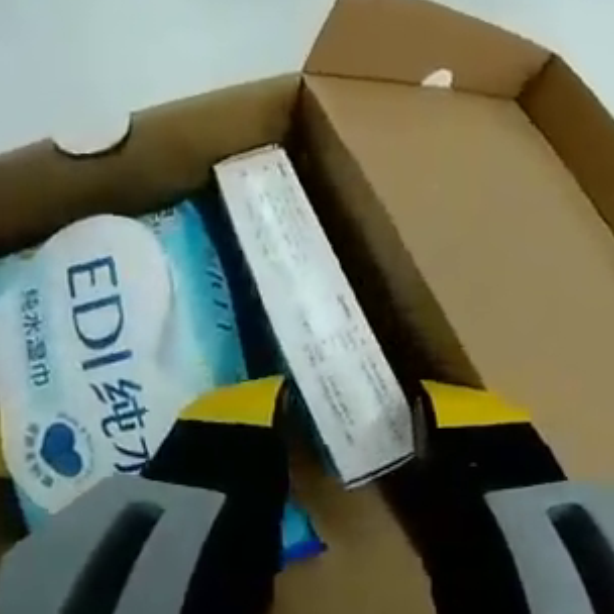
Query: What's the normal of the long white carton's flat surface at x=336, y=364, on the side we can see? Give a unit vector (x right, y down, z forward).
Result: [0.04, -0.26, -0.96]
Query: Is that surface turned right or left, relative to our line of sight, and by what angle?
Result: right by 6°
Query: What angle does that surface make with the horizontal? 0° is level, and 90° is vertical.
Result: 6°
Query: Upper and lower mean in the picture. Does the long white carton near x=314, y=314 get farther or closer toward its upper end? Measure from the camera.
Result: farther
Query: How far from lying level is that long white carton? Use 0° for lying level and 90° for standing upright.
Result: 1°
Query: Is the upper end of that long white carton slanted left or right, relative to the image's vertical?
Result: left
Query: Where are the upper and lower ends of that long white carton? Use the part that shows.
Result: x=248, y=151 and x=387, y=472
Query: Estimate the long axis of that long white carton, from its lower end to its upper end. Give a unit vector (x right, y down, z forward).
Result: [-0.37, -0.90, 0.24]
